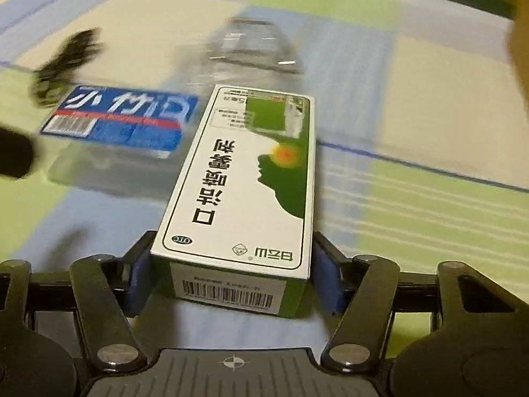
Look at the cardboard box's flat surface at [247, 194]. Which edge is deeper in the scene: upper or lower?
the upper edge

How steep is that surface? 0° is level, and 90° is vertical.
1°

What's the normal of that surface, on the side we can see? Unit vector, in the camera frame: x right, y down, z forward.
x=0.07, y=-0.64, z=-0.76

